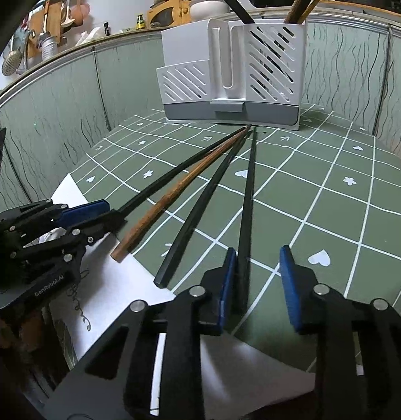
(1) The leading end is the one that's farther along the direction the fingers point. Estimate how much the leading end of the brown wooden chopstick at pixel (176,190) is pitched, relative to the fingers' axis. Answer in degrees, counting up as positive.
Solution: 30
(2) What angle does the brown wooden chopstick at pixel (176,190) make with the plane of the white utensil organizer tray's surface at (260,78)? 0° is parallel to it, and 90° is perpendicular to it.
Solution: 80 deg.
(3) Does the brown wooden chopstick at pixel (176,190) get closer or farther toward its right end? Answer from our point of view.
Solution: Farther.
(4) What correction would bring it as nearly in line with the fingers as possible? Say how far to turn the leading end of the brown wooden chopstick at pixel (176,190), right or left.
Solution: Turn it 27 deg left.
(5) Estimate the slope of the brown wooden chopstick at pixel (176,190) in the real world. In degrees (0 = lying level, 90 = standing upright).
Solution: 0 deg.
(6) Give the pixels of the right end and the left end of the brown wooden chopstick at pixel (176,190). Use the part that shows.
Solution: (246,128) and (113,259)
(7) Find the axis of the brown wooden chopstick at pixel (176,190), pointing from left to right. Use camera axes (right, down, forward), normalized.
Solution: x=0.57, y=-0.66, z=0.50
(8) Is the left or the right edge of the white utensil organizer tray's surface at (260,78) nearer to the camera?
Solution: The right edge.
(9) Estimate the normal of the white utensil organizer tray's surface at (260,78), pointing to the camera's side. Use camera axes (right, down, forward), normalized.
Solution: x=-0.42, y=0.69, z=-0.59
